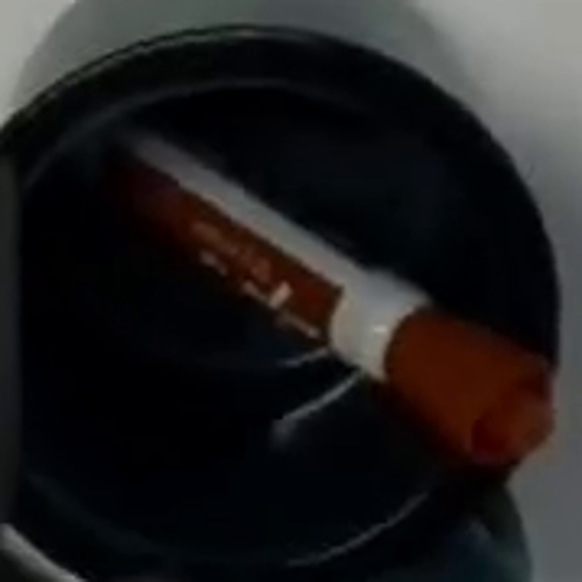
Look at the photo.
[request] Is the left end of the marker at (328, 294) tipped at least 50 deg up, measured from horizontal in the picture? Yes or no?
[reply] No.
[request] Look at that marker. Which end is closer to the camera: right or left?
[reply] Right.
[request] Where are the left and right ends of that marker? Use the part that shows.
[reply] (115, 154) and (547, 438)
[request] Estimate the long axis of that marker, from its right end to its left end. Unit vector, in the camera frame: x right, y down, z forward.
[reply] [-0.69, -0.46, 0.56]
